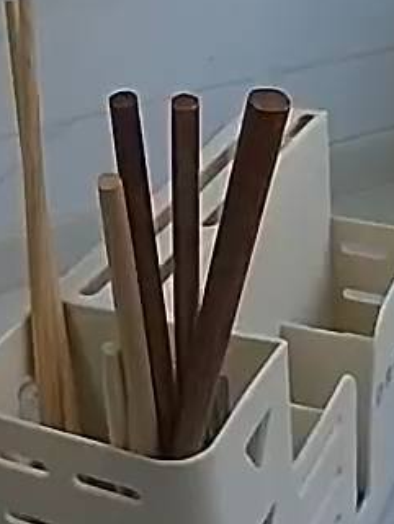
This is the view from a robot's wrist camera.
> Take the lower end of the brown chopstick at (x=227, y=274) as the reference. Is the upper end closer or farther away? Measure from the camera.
closer
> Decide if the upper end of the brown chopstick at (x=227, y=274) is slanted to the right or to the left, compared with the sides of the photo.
to the right
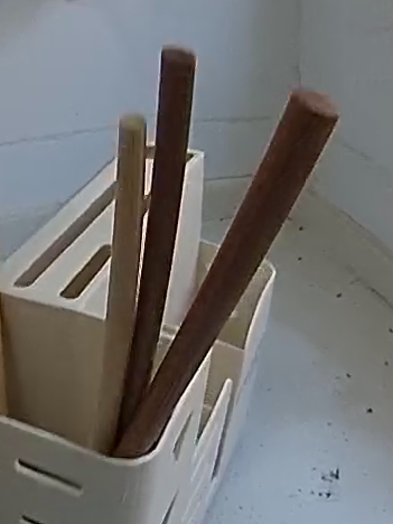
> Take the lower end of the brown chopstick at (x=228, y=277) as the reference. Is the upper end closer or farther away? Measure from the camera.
closer
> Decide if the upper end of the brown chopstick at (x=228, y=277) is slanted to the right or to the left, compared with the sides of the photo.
to the right
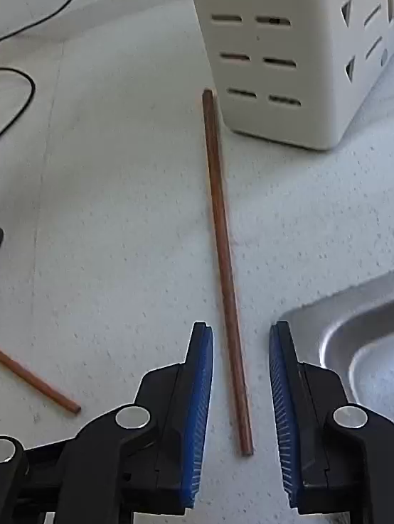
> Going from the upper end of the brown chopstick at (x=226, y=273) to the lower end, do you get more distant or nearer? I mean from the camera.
nearer
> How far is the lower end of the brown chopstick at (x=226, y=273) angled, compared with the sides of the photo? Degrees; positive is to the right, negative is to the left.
6
